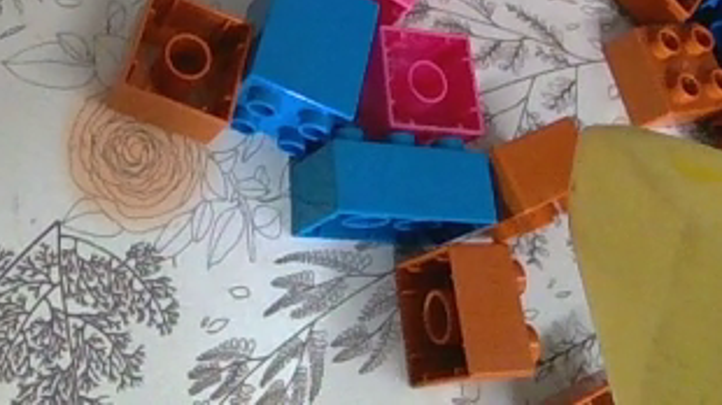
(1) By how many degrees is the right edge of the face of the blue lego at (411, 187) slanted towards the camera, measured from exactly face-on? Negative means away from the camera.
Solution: -29
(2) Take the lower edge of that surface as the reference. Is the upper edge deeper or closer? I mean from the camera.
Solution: Deeper.
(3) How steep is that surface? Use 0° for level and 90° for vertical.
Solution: 1°.
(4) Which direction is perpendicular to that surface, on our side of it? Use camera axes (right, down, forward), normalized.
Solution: x=0.43, y=-0.22, z=-0.88
